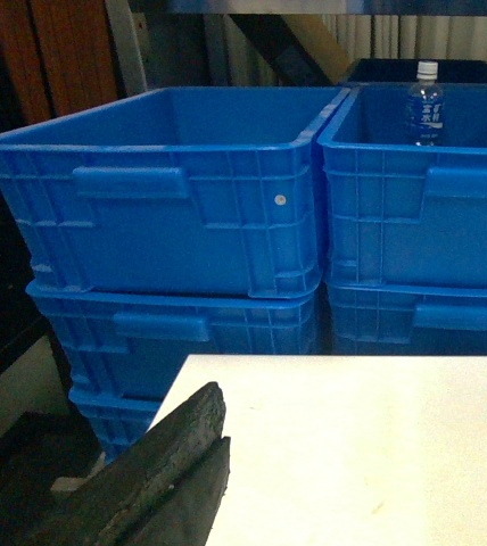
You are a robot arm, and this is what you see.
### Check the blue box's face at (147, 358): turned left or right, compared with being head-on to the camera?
Left.

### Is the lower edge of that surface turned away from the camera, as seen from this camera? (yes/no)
Yes.

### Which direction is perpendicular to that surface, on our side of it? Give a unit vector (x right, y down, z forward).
[-0.32, 0.53, -0.78]

